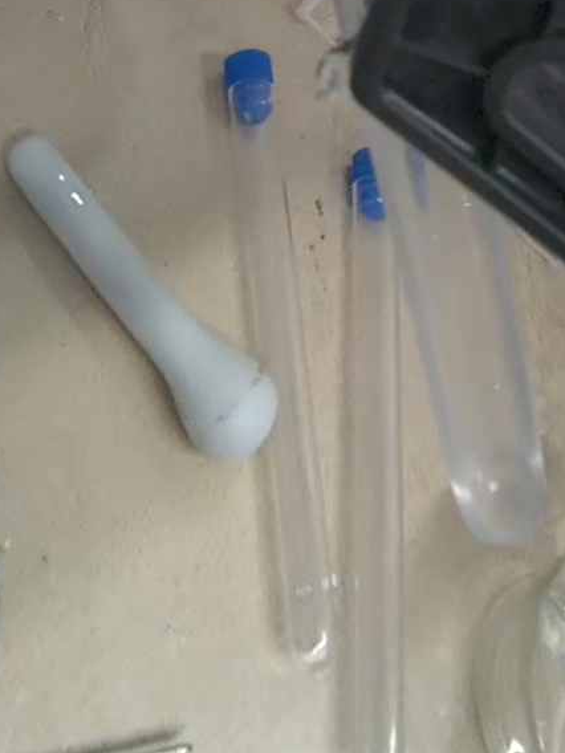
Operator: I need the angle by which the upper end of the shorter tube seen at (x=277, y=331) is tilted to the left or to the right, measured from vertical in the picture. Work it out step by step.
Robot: Ends: upper (x=240, y=51); lower (x=320, y=663)
Result: left by 7°
